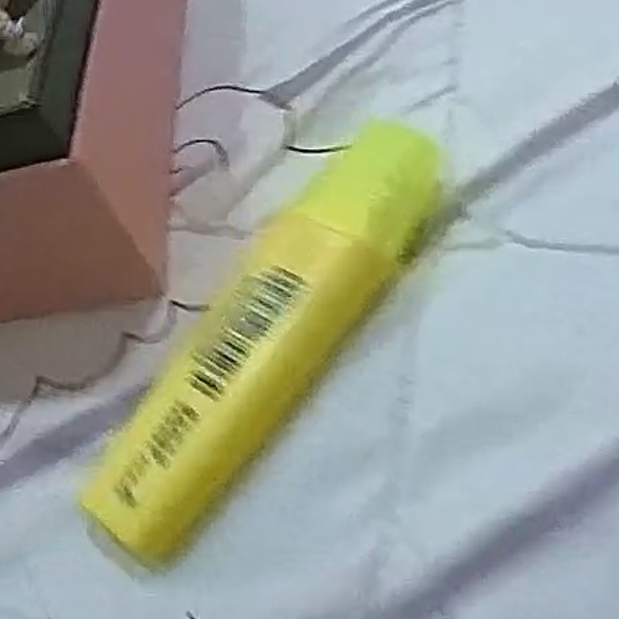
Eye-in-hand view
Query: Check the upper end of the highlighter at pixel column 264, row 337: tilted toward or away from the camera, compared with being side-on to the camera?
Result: Away from the camera.
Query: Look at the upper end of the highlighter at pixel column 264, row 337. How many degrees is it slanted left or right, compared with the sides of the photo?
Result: 37 degrees right.
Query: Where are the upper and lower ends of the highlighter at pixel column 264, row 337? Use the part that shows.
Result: column 420, row 128 and column 108, row 544
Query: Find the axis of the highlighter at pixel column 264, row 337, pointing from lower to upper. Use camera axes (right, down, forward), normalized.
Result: x=0.58, y=-0.78, z=0.24
